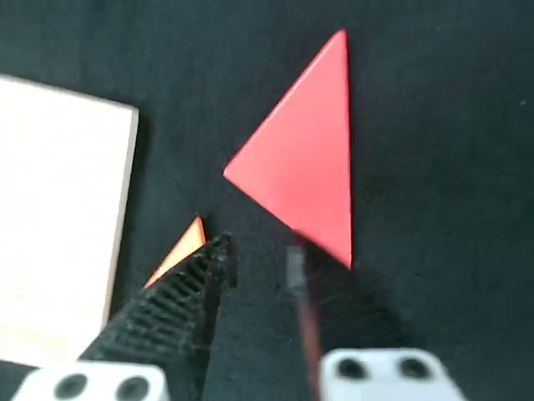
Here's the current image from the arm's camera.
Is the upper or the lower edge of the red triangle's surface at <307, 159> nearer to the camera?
the upper edge

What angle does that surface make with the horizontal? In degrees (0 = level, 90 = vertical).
1 deg

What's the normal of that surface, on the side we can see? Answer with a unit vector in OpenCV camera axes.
x=0.02, y=0.29, z=-0.96

